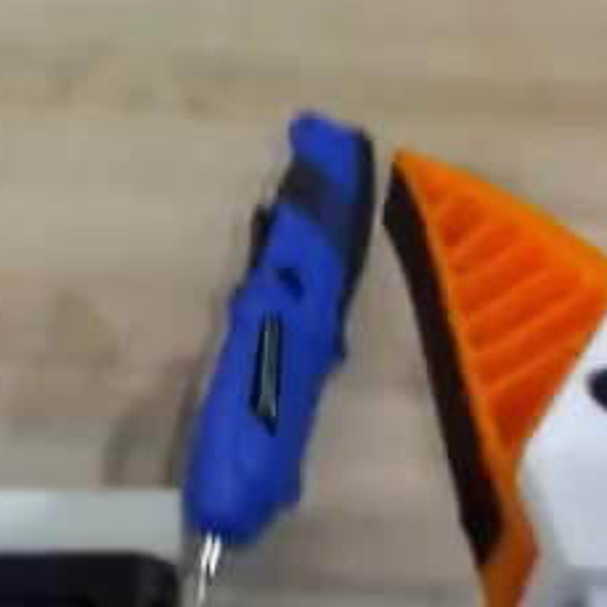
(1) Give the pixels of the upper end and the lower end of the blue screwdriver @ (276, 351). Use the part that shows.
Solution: (348, 124) and (198, 600)
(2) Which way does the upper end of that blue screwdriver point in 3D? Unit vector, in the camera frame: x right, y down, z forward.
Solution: [0.29, -0.91, 0.30]
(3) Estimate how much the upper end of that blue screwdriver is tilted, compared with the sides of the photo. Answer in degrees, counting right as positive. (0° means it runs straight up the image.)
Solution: 17
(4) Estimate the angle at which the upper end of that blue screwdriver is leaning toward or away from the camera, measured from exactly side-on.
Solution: 15 degrees away.
